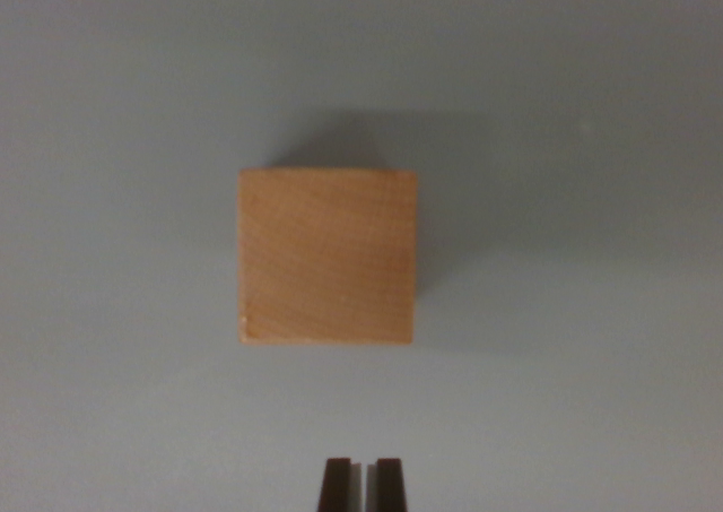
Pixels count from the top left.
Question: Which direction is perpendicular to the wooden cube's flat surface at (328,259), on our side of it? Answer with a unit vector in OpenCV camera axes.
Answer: x=0.04, y=0.09, z=-1.00

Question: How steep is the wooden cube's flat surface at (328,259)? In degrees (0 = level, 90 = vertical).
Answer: 1°.

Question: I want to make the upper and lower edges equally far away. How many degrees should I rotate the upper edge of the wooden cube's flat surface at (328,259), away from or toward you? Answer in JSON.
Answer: {"turn": "away", "degrees": 5}

